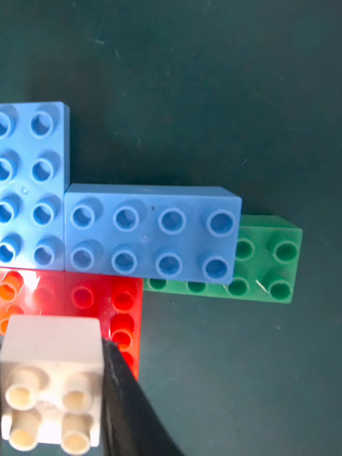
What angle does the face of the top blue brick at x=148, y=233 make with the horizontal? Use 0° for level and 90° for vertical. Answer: 3°
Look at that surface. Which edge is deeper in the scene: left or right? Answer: The right edge
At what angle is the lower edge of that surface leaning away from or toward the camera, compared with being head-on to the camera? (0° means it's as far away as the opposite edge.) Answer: Away from the camera by 15°
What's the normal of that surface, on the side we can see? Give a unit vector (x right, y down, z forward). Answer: x=0.25, y=0.24, z=-0.94
